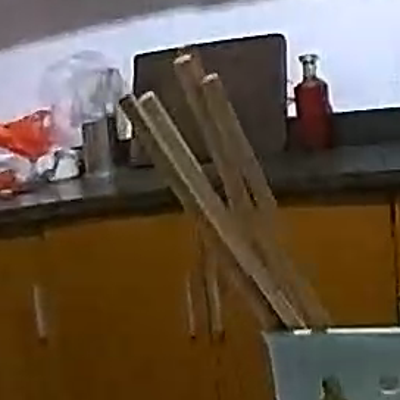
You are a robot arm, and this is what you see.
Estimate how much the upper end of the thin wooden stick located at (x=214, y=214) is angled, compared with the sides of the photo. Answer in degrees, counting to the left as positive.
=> 34
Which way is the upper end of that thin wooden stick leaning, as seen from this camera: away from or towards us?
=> towards us
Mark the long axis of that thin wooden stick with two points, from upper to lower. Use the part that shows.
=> (x=137, y=99) and (x=294, y=329)
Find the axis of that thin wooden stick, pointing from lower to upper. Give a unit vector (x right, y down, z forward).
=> [-0.55, -0.78, -0.29]
